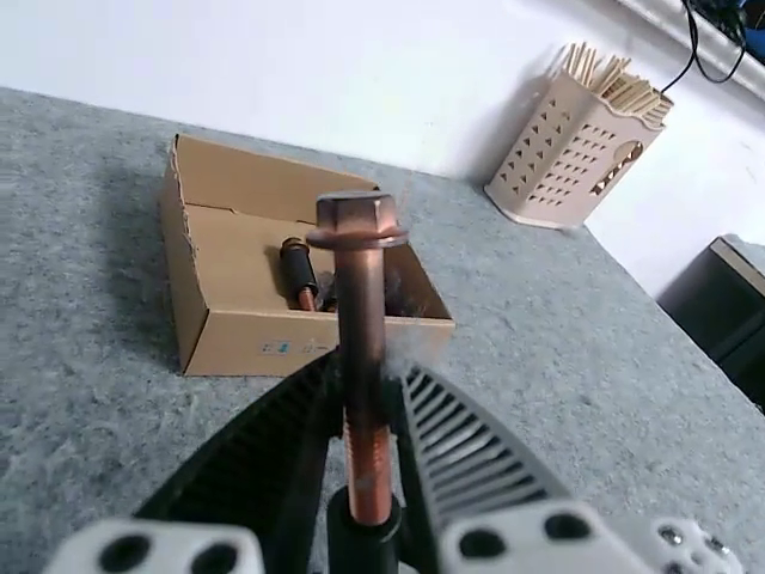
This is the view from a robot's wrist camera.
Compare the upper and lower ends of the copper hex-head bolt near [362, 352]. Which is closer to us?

the upper end

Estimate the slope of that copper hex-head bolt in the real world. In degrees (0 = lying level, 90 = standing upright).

53°

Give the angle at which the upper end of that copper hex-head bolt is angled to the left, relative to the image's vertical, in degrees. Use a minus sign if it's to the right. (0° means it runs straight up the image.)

4

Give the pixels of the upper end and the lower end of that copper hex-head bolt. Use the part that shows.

[352, 191] and [374, 525]

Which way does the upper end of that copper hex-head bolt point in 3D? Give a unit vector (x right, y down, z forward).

[-0.05, -0.97, -0.23]

